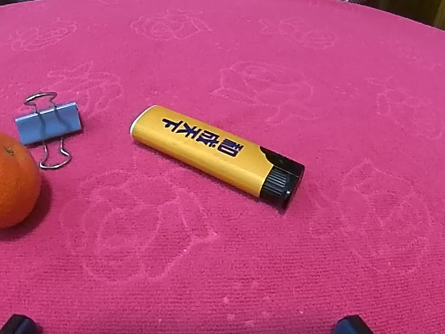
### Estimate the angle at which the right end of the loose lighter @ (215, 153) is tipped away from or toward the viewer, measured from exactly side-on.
20° toward the viewer

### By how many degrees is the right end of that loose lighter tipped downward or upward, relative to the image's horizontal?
24° downward

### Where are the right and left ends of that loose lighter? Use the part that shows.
(296, 191) and (133, 118)

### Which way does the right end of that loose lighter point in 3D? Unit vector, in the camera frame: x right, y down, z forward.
[0.87, 0.40, -0.29]

